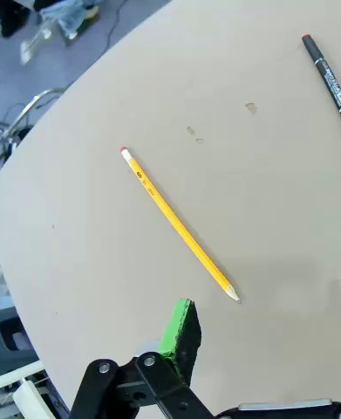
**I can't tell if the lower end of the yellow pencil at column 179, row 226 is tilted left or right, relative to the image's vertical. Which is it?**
Right.

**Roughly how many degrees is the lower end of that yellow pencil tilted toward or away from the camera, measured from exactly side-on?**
Toward by 21 degrees.

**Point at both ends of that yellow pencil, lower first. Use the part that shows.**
column 240, row 302 and column 121, row 147

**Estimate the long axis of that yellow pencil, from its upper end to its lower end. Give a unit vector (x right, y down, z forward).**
[0.56, 0.73, -0.38]

